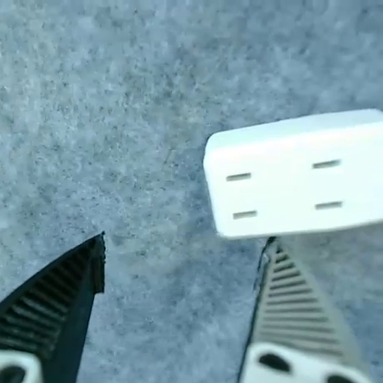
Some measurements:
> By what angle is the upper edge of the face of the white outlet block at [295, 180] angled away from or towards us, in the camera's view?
20° towards us
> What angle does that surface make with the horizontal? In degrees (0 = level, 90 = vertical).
1°
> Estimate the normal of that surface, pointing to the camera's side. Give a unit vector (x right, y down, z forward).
x=-0.11, y=0.37, z=-0.92
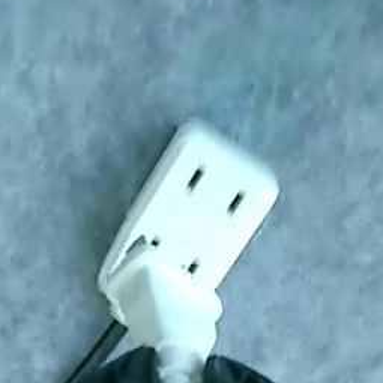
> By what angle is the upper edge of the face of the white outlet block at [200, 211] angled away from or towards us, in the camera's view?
15° towards us
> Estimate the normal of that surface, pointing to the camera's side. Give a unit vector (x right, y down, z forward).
x=0.04, y=0.23, z=-0.97
